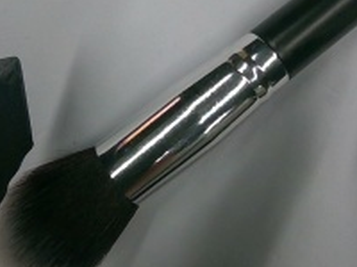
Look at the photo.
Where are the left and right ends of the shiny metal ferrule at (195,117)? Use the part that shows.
(115,182) and (274,52)

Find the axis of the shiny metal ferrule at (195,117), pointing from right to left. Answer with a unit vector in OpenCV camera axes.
[-0.78, 0.63, 0.01]

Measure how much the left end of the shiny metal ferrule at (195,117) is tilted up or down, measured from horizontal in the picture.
down by 39°

